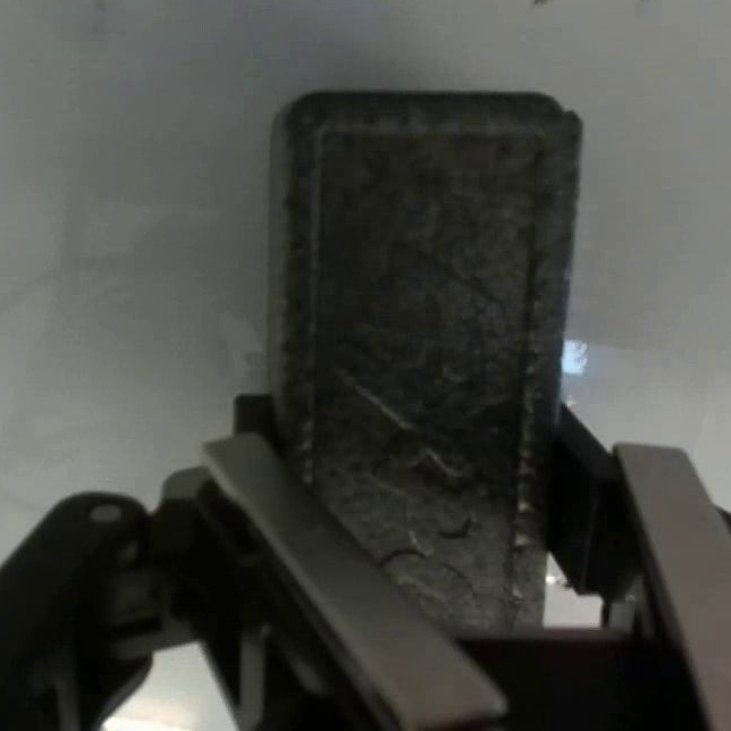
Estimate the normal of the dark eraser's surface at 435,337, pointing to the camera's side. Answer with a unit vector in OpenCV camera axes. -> x=0.13, y=0.22, z=-0.97
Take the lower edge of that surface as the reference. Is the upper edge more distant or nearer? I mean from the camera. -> nearer
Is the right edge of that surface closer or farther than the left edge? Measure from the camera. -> farther
